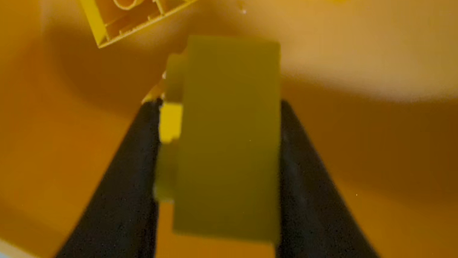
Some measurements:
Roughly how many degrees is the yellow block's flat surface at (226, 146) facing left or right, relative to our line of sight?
Right by 2°.
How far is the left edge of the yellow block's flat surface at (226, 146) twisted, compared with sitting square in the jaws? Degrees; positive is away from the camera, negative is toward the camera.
0
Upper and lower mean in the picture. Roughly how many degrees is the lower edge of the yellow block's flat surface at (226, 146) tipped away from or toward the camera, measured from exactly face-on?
Toward by 7°.
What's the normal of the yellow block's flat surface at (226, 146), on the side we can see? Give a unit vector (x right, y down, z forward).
(0.03, -0.15, -0.99)
